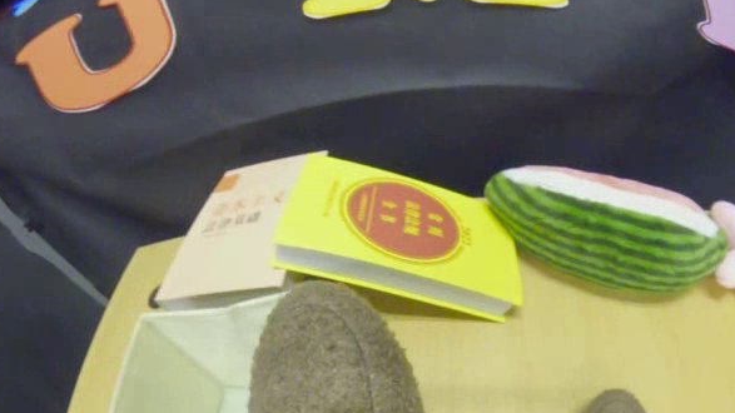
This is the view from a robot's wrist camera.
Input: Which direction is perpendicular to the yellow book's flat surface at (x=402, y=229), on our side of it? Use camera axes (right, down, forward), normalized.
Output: (0.28, -0.72, -0.63)
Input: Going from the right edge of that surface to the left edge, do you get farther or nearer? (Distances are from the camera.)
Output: Nearer.
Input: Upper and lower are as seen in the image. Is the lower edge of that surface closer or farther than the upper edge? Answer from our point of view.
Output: Closer.
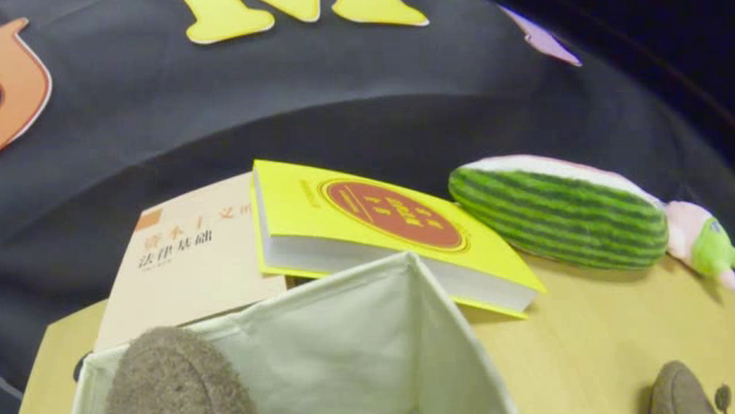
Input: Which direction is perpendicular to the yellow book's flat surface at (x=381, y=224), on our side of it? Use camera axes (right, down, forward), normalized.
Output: (0.34, -0.87, -0.36)
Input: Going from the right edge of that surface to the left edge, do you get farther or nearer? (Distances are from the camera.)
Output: Nearer.
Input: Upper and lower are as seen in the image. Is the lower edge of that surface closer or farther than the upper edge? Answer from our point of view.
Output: Closer.
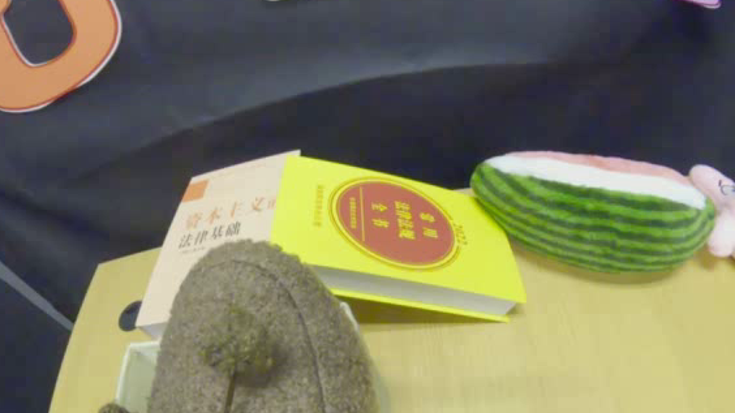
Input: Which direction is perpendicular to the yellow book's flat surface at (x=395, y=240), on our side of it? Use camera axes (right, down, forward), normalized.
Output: (0.31, -0.72, -0.62)
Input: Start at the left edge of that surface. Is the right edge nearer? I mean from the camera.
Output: No.
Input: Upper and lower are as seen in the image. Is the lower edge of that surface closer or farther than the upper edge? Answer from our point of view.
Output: Closer.
